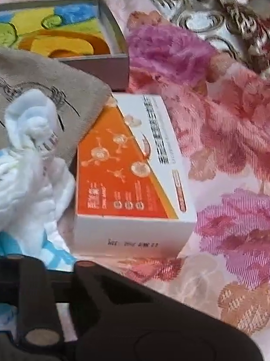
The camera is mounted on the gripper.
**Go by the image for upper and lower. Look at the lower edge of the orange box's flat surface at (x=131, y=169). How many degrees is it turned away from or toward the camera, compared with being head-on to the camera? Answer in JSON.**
{"direction": "toward", "degrees": 45}

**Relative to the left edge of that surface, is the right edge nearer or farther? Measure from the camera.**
Farther.

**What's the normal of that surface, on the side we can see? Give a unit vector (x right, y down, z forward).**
[0.21, -0.66, -0.72]

